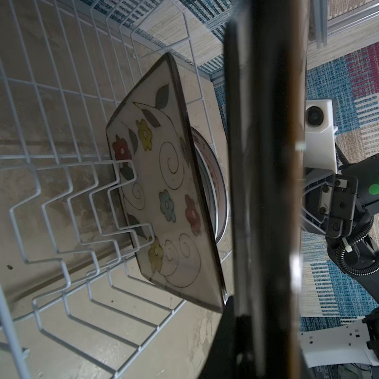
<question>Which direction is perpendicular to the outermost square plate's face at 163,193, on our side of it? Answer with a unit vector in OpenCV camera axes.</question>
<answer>(-0.84, 0.20, -0.51)</answer>
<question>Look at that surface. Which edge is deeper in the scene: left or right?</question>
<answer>Left.</answer>
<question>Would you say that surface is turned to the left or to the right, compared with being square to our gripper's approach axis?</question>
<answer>Left.</answer>
